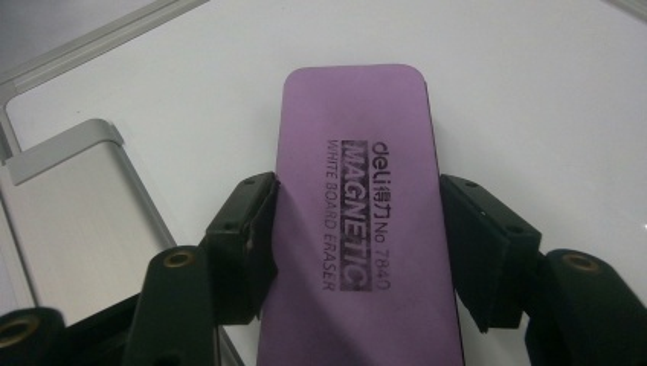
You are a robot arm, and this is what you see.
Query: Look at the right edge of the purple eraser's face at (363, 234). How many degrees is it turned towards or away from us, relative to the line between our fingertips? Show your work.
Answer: Normal (right, down, forward): (-0.08, -0.38, -0.92)
Line between the fingertips: (1.00, 0.01, 0.01)
Result: 5 degrees towards
